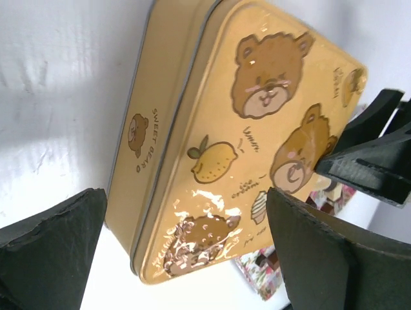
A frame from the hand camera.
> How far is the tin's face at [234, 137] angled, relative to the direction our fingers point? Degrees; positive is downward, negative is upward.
-19
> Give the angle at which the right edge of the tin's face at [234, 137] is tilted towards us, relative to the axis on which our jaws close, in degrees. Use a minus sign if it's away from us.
-34
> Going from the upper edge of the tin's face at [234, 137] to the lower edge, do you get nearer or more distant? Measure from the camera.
more distant
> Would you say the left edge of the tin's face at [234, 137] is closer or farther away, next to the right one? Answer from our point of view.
closer
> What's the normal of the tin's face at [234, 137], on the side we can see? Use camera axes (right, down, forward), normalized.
x=0.60, y=0.42, z=-0.67
